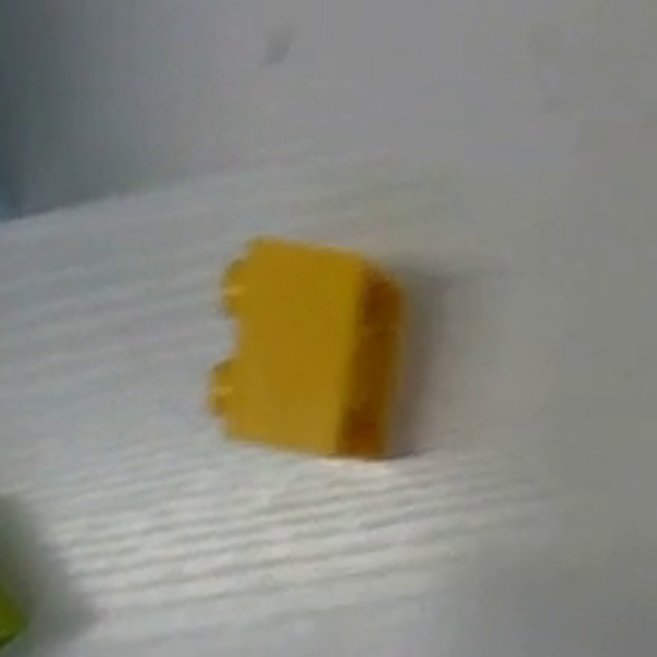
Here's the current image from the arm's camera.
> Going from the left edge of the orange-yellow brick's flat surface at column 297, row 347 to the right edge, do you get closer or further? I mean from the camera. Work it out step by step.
Normal (right, down, forward): (-0.24, -0.10, -0.97)
Result: Closer.
